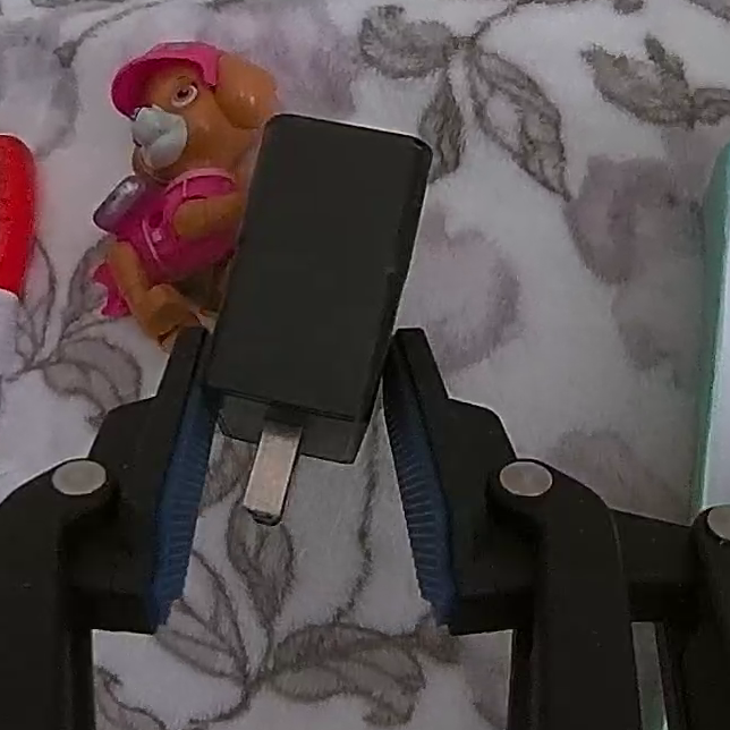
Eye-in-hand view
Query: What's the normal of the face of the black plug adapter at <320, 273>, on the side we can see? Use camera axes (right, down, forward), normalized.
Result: x=0.01, y=-0.18, z=-0.98
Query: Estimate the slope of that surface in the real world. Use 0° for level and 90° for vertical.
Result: 12 deg
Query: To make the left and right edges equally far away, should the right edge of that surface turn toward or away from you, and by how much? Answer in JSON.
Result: {"turn": "away", "degrees": 3}
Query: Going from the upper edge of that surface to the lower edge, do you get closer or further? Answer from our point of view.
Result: closer
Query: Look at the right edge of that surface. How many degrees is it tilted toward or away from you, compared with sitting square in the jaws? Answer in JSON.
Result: {"direction": "toward", "degrees": 5}
